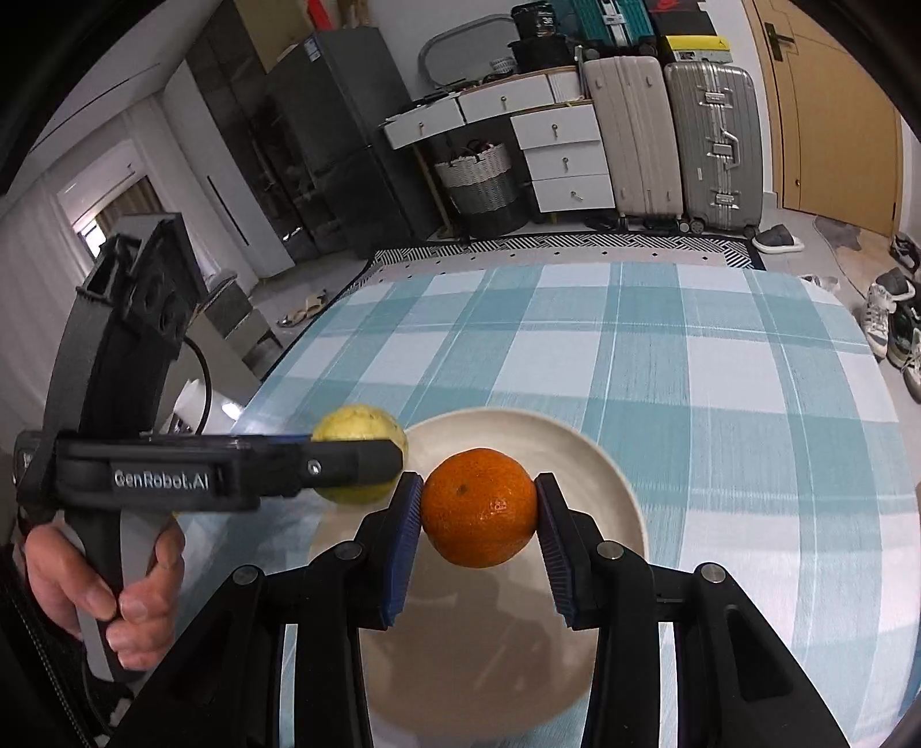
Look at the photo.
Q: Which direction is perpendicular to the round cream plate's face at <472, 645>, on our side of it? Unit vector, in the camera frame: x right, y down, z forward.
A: [-0.36, -0.69, -0.63]
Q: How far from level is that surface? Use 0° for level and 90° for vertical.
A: 1°
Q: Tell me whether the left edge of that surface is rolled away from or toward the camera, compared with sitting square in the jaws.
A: away
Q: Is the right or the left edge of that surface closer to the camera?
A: right
